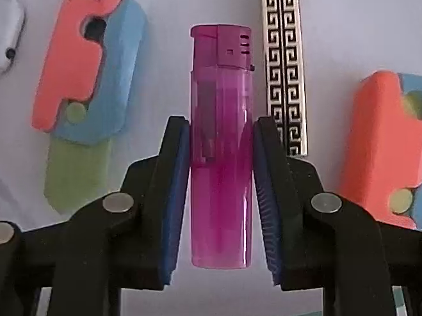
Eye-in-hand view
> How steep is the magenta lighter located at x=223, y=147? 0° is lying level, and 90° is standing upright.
6 degrees
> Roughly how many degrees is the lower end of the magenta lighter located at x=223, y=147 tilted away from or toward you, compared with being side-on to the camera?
8 degrees away
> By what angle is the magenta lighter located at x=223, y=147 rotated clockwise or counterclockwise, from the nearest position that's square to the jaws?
1 degree CW
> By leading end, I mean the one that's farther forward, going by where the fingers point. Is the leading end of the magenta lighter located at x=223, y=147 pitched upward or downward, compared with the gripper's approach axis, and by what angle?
65 degrees up
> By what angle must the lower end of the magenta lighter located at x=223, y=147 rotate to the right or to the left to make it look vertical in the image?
turn it 1 degree right
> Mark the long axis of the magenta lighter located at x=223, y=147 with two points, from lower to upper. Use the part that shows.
x=220, y=269 and x=224, y=24
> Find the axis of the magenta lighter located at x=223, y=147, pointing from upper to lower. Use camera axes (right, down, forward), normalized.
[-0.02, 0.99, 0.16]
